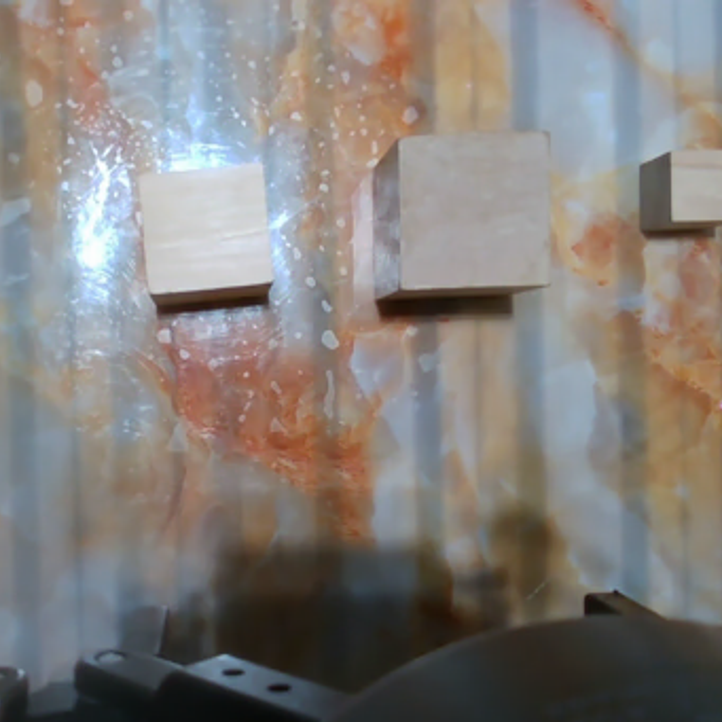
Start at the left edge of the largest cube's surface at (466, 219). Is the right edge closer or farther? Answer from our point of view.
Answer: farther
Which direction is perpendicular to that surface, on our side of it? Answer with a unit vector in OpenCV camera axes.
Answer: [0.13, 0.01, -0.99]
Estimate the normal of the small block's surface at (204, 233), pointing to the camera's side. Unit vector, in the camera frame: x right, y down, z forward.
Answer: [0.13, -0.02, -0.99]
